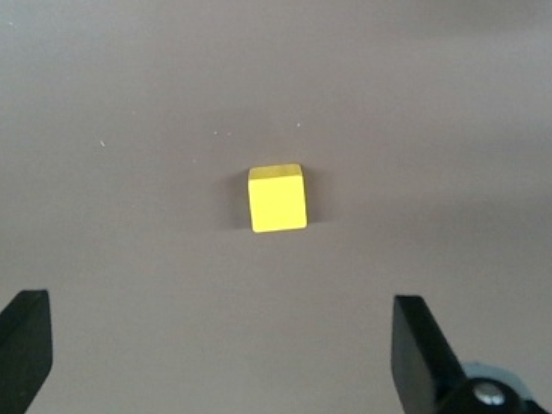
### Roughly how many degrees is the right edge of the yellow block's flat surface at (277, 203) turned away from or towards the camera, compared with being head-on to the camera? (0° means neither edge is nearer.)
0°

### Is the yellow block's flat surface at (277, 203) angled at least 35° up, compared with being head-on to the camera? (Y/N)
N

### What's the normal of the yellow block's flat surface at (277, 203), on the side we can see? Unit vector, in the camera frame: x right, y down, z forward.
[0.00, 0.25, -0.97]

